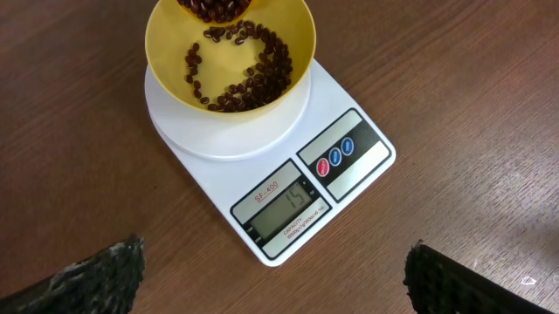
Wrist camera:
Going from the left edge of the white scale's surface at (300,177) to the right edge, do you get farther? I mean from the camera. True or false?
true
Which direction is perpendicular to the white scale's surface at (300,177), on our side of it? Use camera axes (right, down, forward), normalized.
[0.08, -0.14, -0.99]
